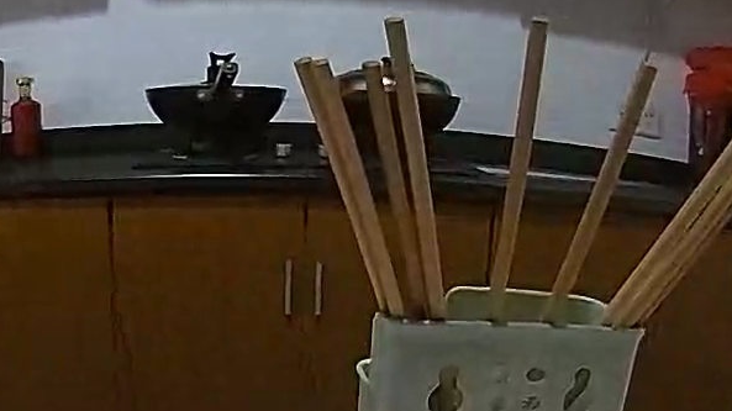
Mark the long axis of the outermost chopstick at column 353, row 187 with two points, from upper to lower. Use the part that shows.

column 309, row 57 and column 394, row 318

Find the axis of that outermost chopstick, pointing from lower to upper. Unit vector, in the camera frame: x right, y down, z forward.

[-0.26, -0.85, -0.46]

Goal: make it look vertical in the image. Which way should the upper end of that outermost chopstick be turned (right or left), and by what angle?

Turn it 18 degrees right.

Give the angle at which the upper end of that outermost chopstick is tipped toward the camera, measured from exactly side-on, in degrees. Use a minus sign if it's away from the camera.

27

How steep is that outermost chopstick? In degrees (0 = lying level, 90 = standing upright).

60 degrees.

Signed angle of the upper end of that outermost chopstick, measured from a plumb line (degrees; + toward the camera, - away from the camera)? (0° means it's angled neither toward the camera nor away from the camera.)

24

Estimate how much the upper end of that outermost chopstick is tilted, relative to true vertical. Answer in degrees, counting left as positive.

20

